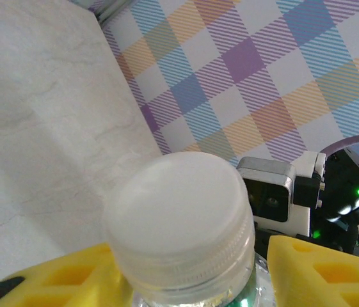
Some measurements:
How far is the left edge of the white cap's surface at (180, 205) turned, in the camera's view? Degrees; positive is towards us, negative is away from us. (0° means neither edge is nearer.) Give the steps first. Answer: Normal (right, down, forward): [-0.14, -0.70, -0.70]
Result: -10
